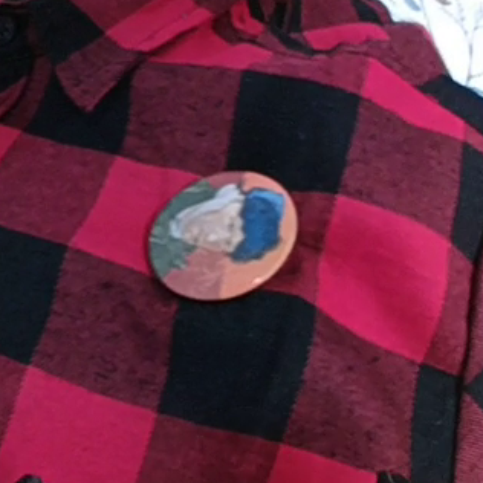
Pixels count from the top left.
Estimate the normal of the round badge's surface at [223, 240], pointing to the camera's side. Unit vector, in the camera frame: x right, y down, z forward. x=-0.22, y=-0.52, z=-0.83
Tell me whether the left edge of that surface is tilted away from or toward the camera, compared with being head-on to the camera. away
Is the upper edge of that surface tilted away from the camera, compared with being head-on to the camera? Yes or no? yes
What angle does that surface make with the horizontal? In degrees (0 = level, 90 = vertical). 21°
